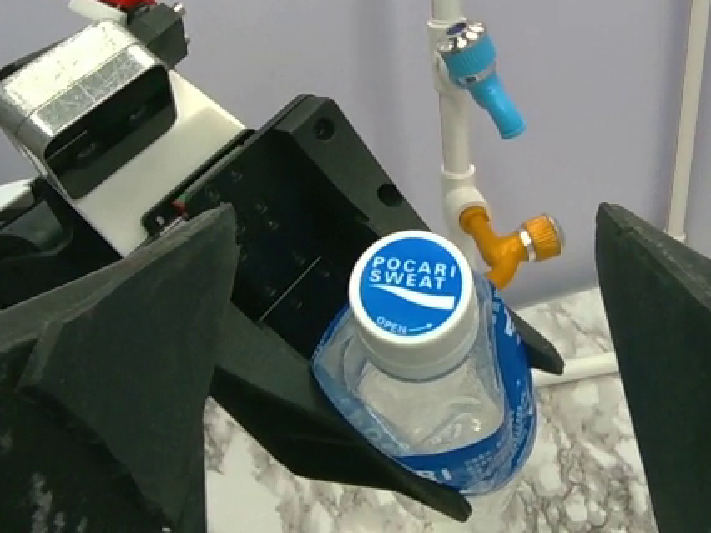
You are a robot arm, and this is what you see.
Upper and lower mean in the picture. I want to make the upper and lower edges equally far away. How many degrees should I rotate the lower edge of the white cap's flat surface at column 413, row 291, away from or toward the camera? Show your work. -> Normal (right, down, forward): x=-0.18, y=-0.35, z=-0.92
Result: turn it away from the camera by 19 degrees
